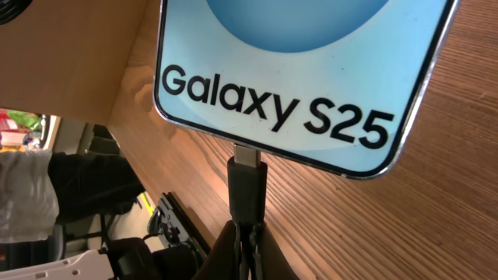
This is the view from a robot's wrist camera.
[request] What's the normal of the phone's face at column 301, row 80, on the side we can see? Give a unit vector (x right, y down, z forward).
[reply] x=-0.34, y=0.17, z=-0.93
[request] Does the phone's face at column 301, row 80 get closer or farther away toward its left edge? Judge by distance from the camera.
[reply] farther away
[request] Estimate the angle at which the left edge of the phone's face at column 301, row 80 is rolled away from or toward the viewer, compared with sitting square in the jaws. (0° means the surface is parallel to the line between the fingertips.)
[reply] 20° away
